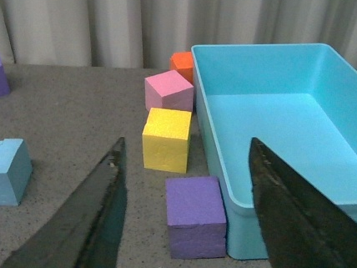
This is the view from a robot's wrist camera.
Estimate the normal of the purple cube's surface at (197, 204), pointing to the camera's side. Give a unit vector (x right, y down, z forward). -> x=0.00, y=-0.75, z=-0.66
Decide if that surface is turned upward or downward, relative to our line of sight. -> upward
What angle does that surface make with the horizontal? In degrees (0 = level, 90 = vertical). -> 2°
